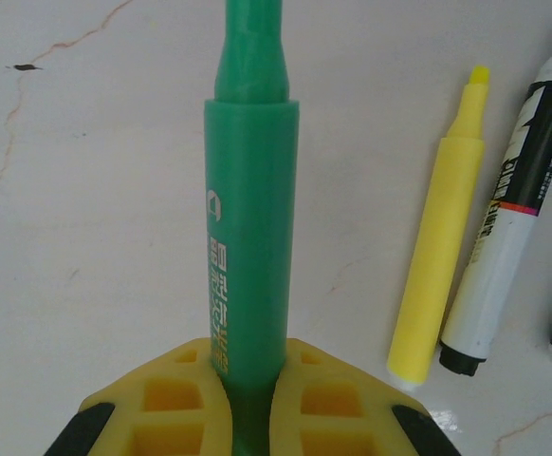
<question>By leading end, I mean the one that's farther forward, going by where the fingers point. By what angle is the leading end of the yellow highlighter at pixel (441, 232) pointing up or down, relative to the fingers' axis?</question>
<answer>Up by 70 deg.</answer>
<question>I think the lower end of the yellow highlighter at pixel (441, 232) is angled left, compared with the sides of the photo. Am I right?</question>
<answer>Yes.</answer>
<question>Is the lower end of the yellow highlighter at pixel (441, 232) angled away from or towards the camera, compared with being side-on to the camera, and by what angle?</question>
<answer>Away by 2 deg.</answer>
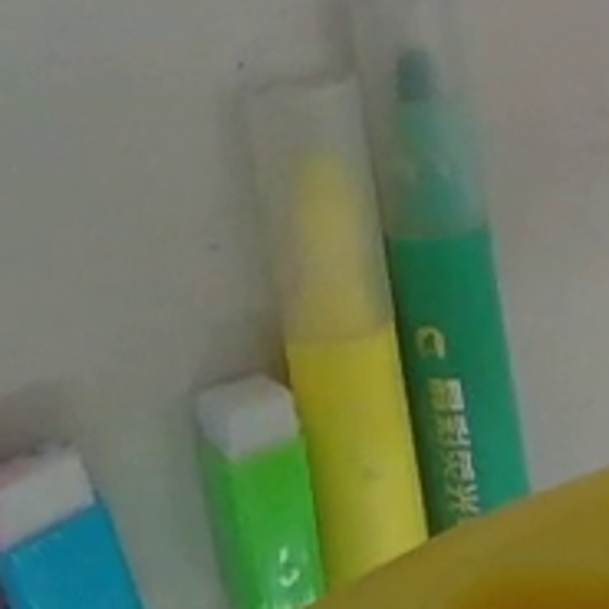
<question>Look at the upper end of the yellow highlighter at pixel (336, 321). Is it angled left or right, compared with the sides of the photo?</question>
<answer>Left.</answer>
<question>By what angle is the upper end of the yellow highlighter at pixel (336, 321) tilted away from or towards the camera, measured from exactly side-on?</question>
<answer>Towards by 9 deg.</answer>
